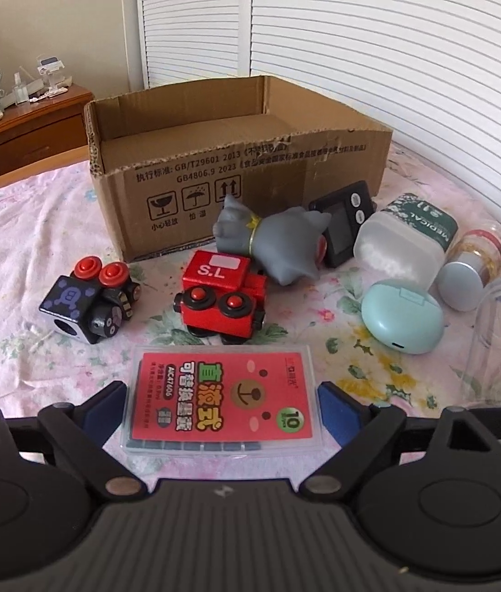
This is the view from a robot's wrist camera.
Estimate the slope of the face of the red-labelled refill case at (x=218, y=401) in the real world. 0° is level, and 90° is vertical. 2°
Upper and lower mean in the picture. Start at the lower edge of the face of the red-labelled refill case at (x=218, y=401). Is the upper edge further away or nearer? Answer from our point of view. further away
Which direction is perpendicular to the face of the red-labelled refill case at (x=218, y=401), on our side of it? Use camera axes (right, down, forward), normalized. [0.07, -0.63, -0.77]
